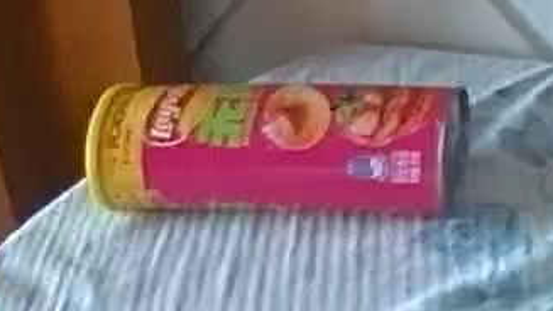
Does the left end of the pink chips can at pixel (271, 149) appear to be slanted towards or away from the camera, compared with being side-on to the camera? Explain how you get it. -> Ends: left (82, 147); right (462, 159)
Axis, right to left (right, down, forward): (-0.94, -0.06, 0.35)
Result: away from the camera
